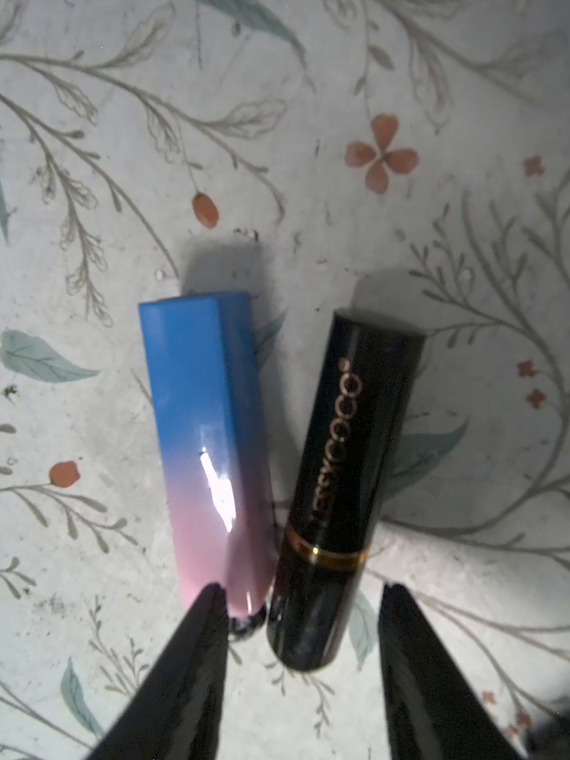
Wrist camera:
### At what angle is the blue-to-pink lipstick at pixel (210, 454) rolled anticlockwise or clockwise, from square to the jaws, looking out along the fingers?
8 deg anticlockwise

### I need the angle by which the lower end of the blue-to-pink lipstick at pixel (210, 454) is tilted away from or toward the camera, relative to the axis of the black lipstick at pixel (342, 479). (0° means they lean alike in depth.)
8 deg toward the camera

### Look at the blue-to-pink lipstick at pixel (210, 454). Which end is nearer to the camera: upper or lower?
The upper end

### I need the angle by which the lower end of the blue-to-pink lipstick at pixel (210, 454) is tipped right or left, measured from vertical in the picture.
9 deg right

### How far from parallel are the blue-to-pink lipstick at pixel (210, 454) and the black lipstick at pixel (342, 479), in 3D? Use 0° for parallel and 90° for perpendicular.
20 deg

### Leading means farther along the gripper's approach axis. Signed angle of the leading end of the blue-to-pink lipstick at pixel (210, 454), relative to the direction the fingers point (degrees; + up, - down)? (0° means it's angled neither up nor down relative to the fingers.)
75

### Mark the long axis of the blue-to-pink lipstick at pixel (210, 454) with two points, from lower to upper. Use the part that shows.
(239, 629) and (184, 296)

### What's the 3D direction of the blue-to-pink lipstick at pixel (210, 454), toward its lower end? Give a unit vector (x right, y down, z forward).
(0.13, 0.96, 0.23)

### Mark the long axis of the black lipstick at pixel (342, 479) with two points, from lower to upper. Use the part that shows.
(293, 670) and (383, 316)

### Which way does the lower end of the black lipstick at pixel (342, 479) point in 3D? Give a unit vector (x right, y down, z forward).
(-0.20, 0.93, 0.32)

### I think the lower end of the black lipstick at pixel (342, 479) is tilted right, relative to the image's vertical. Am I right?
No

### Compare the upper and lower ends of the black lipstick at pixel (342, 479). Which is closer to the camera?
The upper end

